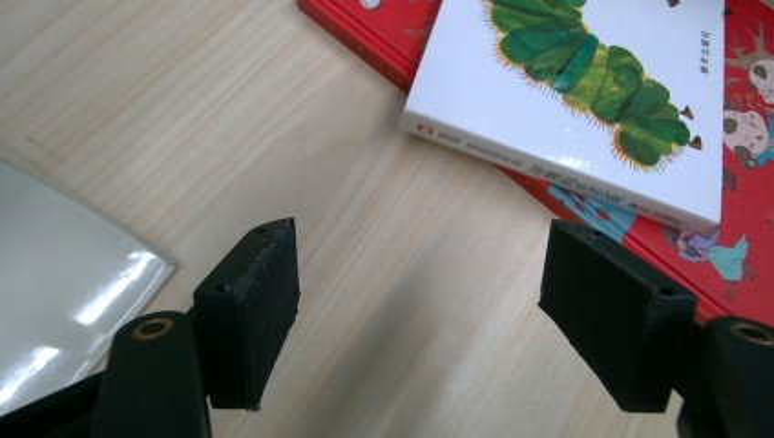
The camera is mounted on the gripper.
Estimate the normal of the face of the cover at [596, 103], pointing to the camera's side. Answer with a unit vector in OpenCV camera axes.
(0.10, -0.27, -0.96)
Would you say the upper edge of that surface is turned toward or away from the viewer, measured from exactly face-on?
away
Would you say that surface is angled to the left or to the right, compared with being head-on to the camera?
right
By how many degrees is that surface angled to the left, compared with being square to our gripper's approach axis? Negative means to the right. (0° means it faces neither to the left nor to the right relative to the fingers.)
-7
